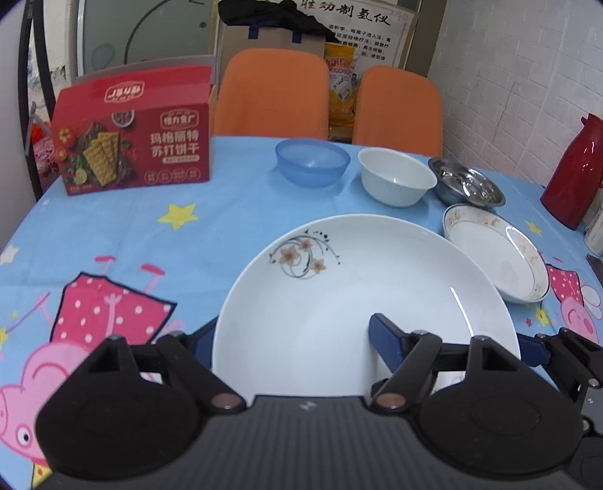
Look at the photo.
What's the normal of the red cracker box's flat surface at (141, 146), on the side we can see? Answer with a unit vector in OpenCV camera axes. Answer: [0.22, 0.66, -0.71]
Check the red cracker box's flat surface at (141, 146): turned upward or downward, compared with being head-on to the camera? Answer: down
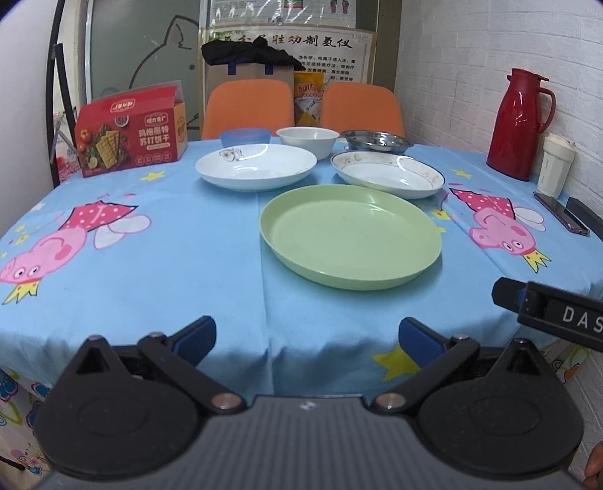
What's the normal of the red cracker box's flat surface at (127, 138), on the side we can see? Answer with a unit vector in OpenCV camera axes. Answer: [0.22, 0.53, -0.82]
